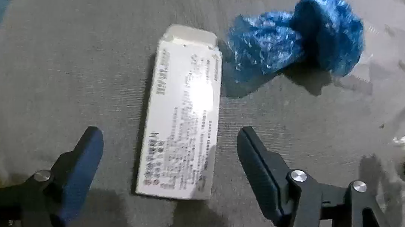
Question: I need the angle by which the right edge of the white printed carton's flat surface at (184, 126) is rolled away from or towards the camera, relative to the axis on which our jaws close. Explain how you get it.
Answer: Normal (right, down, forward): [0.33, -0.14, -0.94]
Line between the fingertips: [0.99, -0.01, 0.16]
Result: away by 10°

